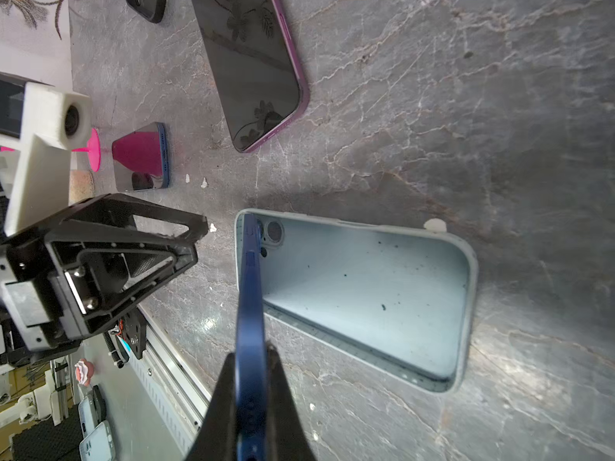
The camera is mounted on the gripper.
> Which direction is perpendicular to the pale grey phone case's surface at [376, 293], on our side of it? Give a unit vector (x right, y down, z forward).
(-0.54, 0.15, -0.83)
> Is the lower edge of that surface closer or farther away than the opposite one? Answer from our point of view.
Farther away.
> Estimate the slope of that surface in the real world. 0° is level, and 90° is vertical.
1°.
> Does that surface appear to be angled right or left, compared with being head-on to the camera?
Left.
